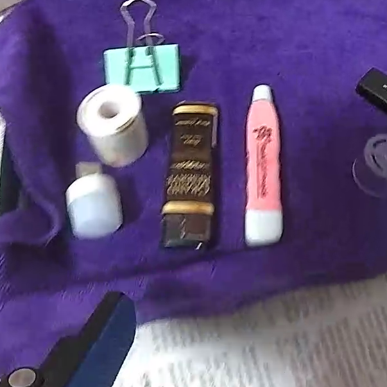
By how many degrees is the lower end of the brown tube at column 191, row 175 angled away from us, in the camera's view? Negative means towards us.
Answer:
-30
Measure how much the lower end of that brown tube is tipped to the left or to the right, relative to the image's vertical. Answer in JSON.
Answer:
{"direction": "left", "degrees": 4}
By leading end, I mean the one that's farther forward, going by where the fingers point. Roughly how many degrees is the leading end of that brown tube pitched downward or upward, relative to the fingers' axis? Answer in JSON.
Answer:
{"direction": "up", "degrees": 48}
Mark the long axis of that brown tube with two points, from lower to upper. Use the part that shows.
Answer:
column 187, row 249 and column 197, row 102
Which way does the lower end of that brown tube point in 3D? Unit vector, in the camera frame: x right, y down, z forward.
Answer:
[-0.05, 0.90, -0.44]
